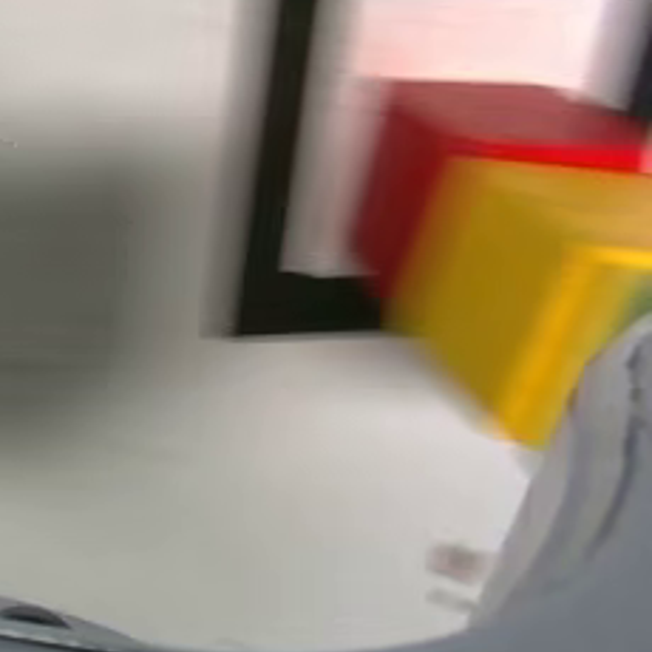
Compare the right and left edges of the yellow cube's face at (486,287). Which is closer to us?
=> Right
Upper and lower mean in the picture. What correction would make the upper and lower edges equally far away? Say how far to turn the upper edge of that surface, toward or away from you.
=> Turn it toward me by 5 degrees
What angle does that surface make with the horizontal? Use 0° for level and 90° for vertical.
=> 87 degrees
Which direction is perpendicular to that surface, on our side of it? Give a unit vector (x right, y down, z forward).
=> (-0.92, -0.04, -0.40)
